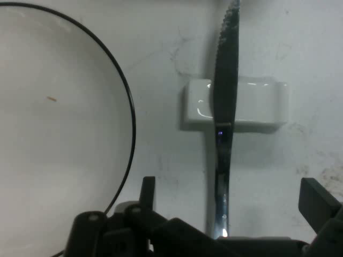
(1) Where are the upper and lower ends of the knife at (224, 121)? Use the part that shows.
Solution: (229, 0) and (220, 239)
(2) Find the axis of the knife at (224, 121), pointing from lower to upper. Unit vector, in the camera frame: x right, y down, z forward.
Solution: x=0.03, y=-1.00, z=-0.01
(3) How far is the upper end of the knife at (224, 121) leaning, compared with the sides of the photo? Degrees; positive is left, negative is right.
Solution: -2
